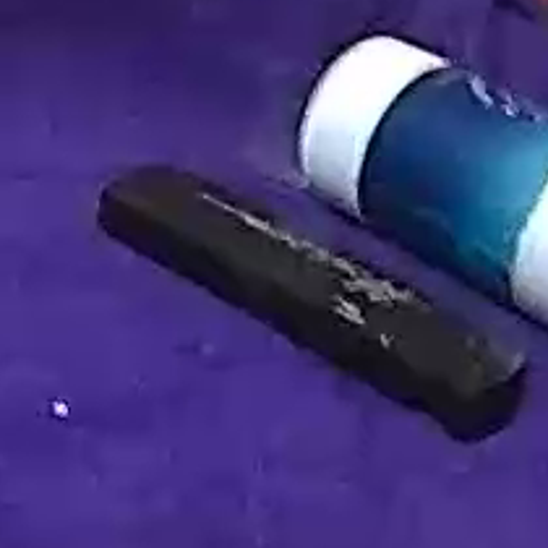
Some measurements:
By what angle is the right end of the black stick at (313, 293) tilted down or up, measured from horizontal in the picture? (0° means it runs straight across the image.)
29° down
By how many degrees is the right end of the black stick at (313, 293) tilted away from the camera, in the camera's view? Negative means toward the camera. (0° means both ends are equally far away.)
-30
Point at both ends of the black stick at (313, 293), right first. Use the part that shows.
(516, 410) and (104, 186)
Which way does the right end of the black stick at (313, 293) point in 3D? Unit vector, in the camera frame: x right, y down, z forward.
(0.76, 0.41, -0.51)
